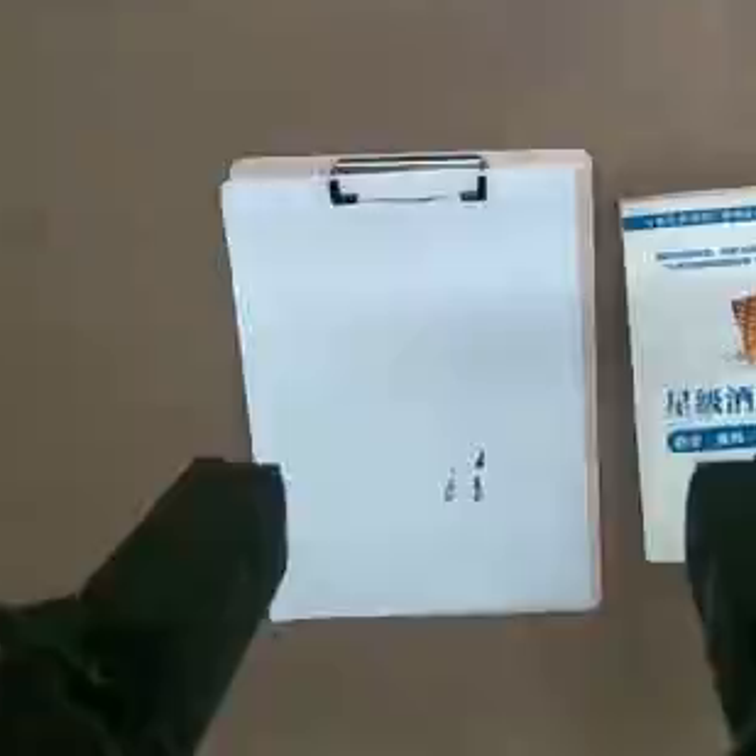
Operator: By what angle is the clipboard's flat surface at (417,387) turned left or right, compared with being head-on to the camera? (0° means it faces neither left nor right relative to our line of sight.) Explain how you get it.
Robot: Normal (right, down, forward): x=-0.17, y=0.38, z=-0.91
Result: left by 8 deg
